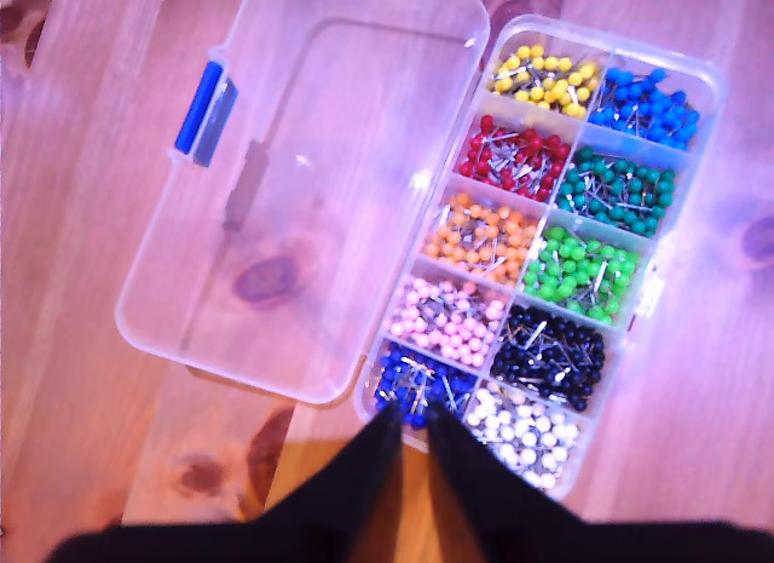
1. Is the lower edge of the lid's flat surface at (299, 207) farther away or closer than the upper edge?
Closer
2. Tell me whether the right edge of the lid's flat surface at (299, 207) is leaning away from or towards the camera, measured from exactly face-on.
Towards the camera
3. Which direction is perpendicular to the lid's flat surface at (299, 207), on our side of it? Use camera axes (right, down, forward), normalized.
x=-0.19, y=-0.12, z=-0.97
